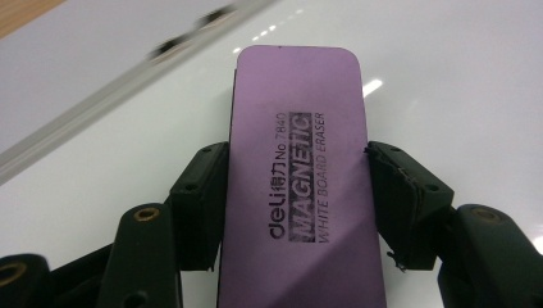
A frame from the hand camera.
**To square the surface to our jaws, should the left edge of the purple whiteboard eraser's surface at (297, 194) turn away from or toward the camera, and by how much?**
turn it 1° away from the camera

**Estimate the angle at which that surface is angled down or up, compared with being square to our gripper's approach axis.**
39° up

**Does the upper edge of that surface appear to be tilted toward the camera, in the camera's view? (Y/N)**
N

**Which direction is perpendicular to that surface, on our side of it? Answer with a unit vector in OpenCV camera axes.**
x=0.01, y=-0.36, z=-0.93

